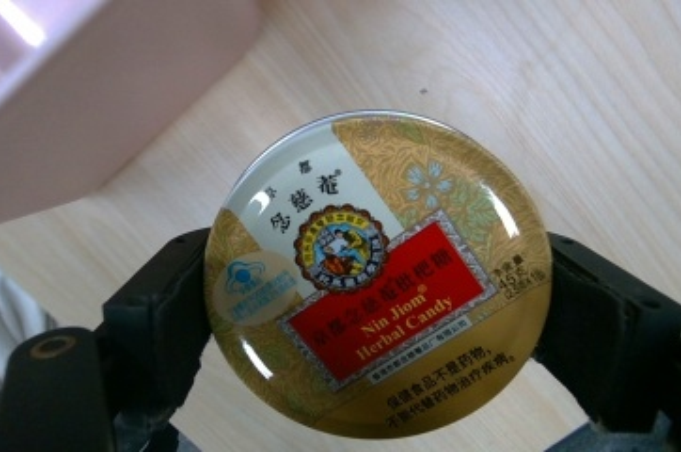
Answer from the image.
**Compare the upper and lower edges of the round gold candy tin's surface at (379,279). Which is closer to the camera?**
the upper edge

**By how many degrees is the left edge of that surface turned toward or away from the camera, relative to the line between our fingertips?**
3 deg away from the camera

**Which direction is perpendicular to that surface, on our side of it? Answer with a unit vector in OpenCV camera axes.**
x=-0.02, y=0.20, z=-0.98

